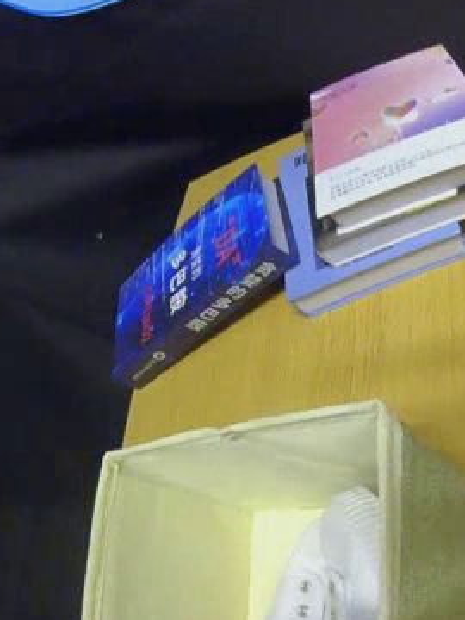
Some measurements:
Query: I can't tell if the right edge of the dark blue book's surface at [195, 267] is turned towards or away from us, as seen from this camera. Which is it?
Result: towards
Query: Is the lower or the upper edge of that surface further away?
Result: upper
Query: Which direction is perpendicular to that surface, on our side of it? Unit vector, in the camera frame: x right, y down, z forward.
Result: [-0.77, -0.37, -0.52]
